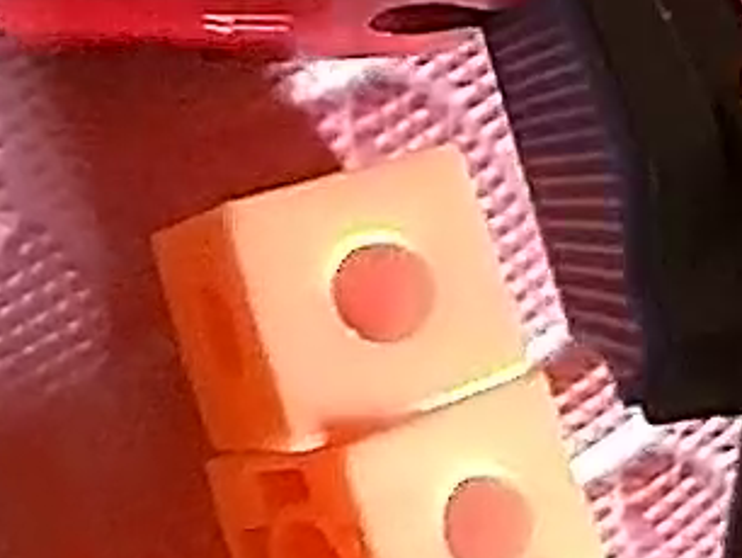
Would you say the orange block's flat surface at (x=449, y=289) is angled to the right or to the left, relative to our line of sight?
To the right.
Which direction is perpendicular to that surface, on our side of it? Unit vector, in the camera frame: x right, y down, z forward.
(0.39, -0.13, -0.91)
